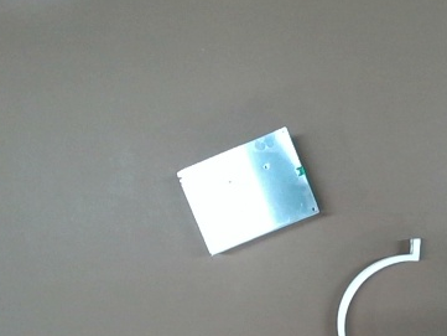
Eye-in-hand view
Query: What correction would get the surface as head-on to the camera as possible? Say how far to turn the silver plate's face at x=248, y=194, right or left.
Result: turn it 7° right
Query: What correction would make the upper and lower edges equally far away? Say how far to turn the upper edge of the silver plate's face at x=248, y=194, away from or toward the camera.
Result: turn it 2° toward the camera
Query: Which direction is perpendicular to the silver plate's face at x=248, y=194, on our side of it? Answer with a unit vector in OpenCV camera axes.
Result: [-0.17, -0.09, -0.98]
